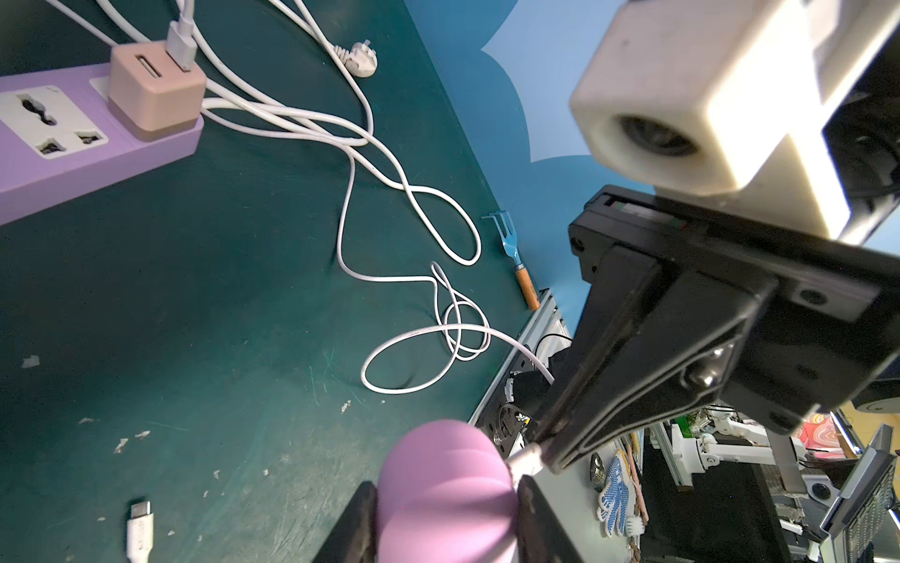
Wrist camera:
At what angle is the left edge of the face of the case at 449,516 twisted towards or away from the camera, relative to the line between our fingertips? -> Towards by 11 degrees
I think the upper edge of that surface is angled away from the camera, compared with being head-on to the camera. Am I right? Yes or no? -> No
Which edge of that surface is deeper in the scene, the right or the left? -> Right
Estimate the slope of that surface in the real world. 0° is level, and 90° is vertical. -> 48 degrees
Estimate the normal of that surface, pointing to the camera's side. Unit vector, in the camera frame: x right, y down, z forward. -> x=0.21, y=0.19, z=-0.96
